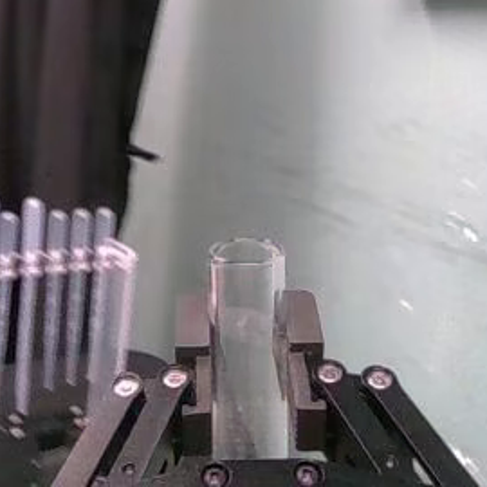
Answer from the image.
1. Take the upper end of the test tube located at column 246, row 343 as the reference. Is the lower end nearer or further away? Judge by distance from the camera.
further away
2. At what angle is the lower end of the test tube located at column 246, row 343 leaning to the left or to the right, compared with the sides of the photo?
to the right by 3°
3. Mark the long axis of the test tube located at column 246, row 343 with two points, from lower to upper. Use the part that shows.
column 252, row 458 and column 241, row 238
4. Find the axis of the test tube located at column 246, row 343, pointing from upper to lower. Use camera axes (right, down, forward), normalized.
[0.04, 1.00, 0.07]
